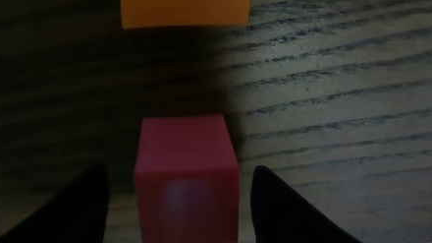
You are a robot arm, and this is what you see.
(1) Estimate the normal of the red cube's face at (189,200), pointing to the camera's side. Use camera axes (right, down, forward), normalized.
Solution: (0.15, 0.37, -0.91)
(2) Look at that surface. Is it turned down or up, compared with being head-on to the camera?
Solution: down
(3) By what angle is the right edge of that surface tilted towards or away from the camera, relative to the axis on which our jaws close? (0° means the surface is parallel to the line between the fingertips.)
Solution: away from the camera by 6 degrees
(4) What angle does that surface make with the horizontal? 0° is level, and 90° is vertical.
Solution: 7 degrees
